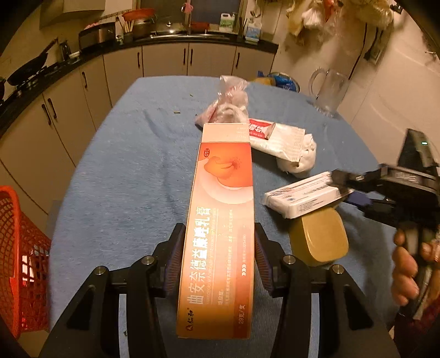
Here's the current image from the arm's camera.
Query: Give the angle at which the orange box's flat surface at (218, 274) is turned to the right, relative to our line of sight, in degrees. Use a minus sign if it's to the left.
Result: 0
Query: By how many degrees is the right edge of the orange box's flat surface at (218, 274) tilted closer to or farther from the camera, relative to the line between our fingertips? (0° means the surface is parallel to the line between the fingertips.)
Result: closer by 1 deg
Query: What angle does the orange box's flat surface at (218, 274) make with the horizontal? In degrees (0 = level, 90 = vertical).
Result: 8 deg
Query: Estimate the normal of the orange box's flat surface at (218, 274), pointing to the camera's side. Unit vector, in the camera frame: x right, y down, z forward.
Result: x=0.01, y=-0.62, z=-0.78
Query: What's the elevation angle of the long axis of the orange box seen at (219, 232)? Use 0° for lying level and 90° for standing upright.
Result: 3 deg
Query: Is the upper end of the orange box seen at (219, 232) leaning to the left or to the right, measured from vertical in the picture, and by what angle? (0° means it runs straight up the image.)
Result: right by 2 deg
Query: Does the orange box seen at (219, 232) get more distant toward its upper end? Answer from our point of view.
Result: yes
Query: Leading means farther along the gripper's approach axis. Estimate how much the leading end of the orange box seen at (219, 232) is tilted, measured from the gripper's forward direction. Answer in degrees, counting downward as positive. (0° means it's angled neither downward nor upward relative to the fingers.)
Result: -40
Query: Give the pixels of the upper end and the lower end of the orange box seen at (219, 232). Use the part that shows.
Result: (223, 121) and (214, 340)
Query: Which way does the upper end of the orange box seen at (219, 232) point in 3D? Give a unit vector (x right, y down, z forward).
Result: x=0.03, y=-0.80, z=0.59
